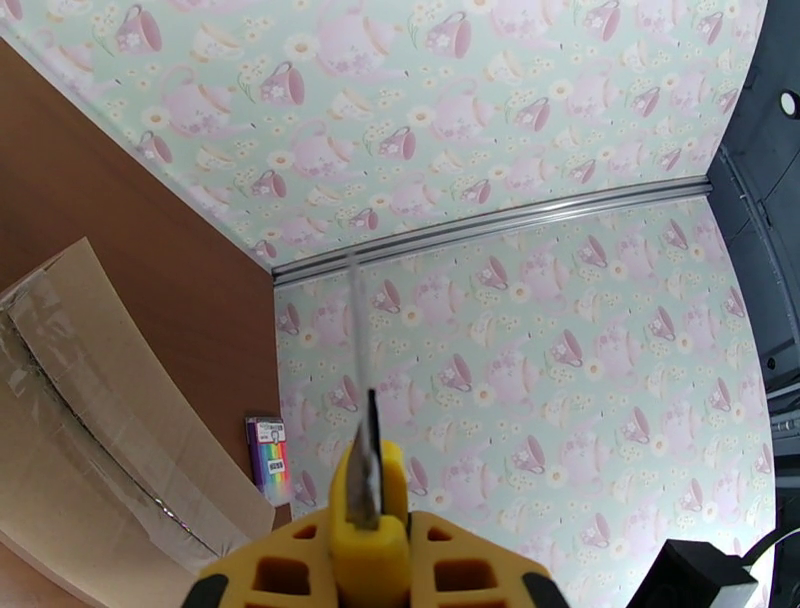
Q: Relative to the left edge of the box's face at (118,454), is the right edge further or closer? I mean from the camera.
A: further
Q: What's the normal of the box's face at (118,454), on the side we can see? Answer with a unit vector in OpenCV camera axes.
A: [0.96, -0.18, -0.20]
